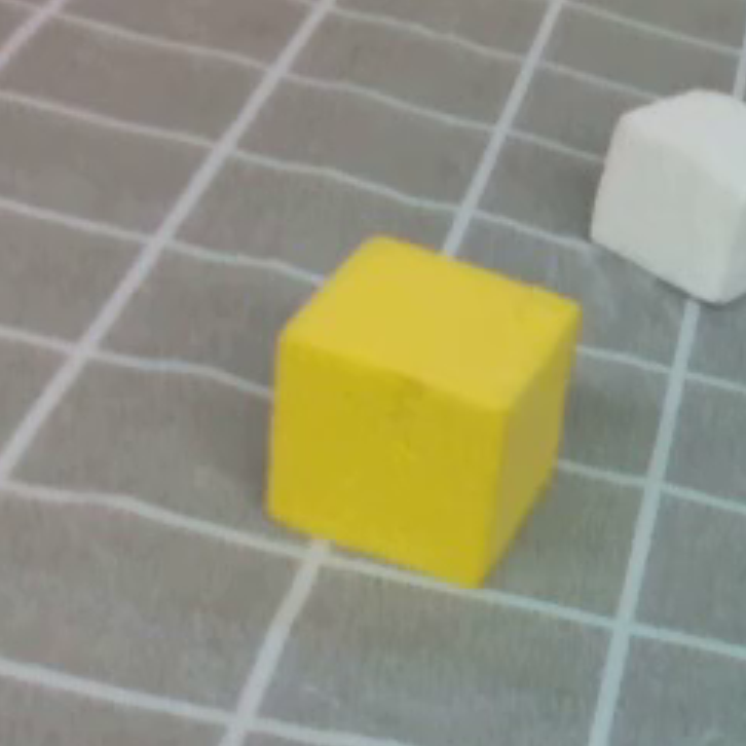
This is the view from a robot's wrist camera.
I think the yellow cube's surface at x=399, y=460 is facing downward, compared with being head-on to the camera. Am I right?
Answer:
Yes.
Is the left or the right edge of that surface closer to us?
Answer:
The right edge.
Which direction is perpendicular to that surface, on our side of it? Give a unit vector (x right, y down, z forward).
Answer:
[-0.40, 0.48, -0.78]
